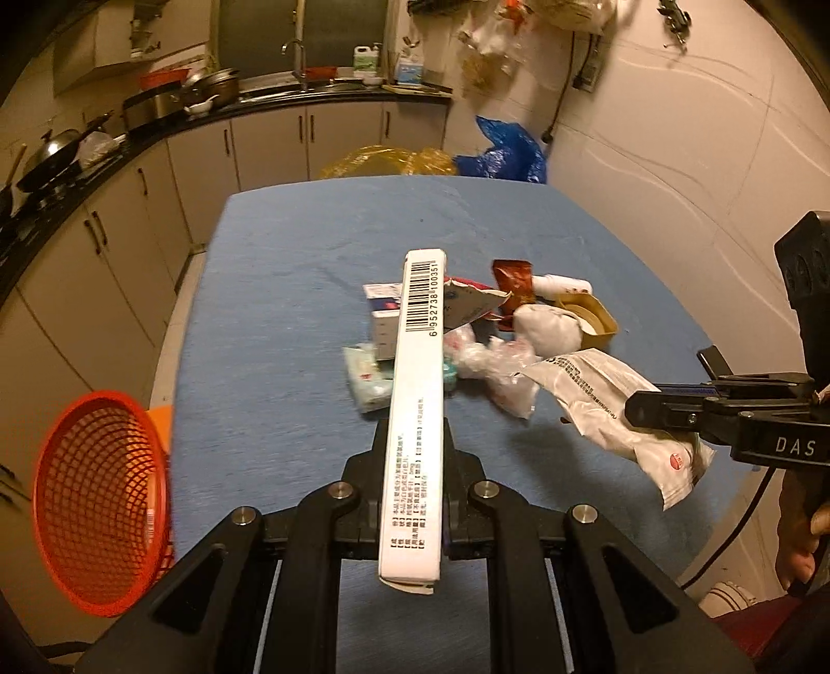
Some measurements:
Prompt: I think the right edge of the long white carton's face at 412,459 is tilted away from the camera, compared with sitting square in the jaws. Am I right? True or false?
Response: False.

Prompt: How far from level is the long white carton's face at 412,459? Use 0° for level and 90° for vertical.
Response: 16 degrees.

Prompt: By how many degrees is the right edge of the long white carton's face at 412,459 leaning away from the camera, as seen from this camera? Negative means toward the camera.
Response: -10

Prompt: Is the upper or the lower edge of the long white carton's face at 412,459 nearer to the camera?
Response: The lower edge.

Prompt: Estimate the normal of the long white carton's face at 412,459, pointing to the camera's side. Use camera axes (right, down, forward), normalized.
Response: x=-0.15, y=-0.60, z=-0.79

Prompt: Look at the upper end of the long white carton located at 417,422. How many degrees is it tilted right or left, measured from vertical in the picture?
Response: 3 degrees right.

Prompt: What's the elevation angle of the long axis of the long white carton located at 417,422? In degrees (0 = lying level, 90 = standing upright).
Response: 5 degrees.

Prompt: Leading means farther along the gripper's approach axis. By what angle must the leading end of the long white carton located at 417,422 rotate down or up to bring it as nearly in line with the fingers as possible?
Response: Turn it 39 degrees down.

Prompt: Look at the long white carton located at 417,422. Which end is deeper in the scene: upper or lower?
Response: The upper end.

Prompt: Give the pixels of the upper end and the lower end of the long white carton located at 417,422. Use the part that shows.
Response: 426,248 and 406,593

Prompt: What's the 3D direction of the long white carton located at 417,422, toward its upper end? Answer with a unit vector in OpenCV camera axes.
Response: x=0.06, y=-0.80, z=0.60

